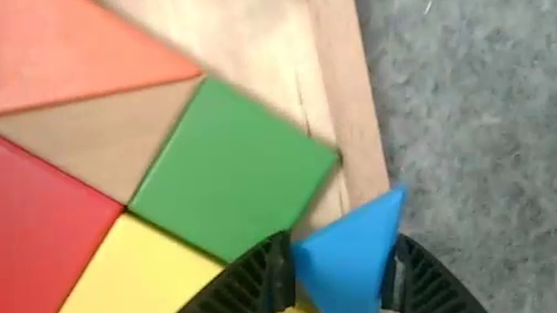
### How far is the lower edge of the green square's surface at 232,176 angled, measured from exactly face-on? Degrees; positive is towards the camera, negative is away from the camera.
-8

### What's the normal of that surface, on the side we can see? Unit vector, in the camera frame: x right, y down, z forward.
x=0.07, y=0.10, z=-0.99

